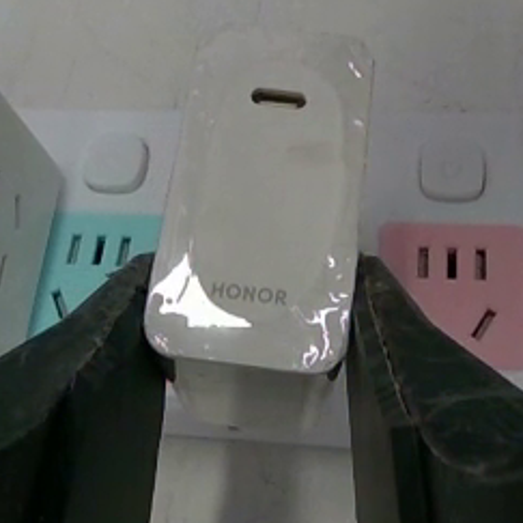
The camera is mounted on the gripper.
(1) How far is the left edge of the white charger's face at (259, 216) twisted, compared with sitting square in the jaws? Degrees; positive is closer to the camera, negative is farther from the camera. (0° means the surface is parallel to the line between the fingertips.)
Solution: 0
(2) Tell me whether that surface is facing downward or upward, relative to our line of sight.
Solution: upward
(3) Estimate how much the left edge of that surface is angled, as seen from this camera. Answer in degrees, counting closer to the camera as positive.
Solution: -3
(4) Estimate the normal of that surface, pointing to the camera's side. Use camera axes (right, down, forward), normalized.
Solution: (-0.04, -0.33, -0.94)
